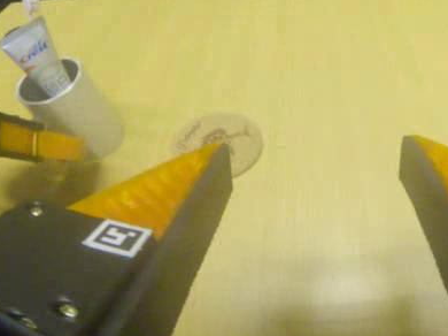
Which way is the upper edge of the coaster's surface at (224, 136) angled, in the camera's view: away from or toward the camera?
Away from the camera
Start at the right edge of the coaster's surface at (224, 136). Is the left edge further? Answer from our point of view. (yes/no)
Yes
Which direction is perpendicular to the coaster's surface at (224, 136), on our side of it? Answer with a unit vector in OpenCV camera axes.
[-0.26, -0.48, -0.84]
